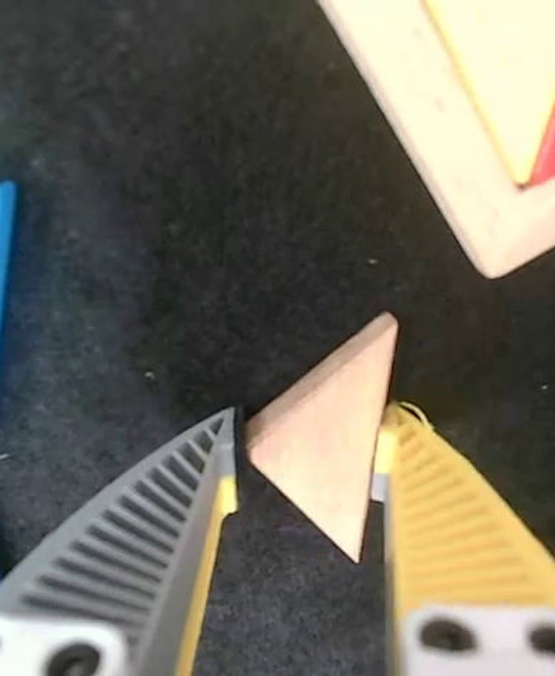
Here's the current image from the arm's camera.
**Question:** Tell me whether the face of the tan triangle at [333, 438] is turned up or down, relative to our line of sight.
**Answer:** down

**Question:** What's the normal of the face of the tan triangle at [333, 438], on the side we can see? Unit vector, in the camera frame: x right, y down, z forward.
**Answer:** (-0.03, 0.42, -0.91)

